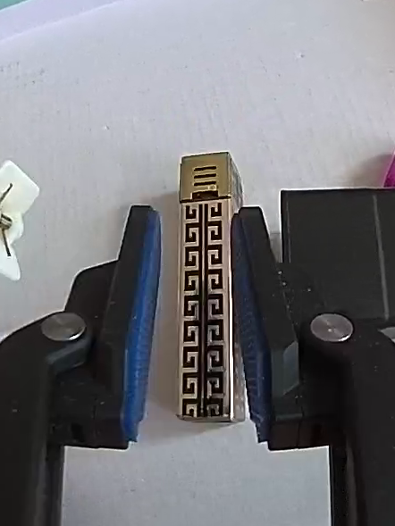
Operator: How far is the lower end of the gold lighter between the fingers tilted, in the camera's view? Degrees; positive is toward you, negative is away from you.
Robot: 16
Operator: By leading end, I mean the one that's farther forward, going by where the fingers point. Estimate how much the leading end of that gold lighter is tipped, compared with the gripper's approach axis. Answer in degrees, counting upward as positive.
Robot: 39
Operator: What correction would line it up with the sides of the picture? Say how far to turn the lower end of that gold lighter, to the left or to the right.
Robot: Turn it left by 2°.
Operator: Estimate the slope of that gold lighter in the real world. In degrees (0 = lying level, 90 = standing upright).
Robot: 1°.
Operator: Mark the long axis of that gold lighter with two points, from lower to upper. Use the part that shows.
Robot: (210, 423) and (201, 152)
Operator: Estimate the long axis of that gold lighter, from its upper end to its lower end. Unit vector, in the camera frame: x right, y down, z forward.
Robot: x=0.03, y=0.95, z=-0.30
